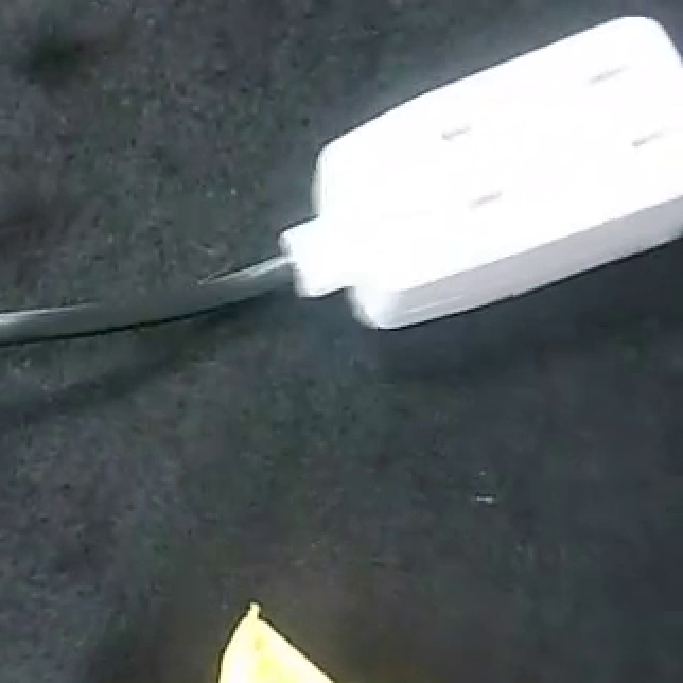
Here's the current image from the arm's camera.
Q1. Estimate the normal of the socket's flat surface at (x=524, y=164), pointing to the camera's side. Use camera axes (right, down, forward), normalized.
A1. [0.04, -0.33, -0.94]

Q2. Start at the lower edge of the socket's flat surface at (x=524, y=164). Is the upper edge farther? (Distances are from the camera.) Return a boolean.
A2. true

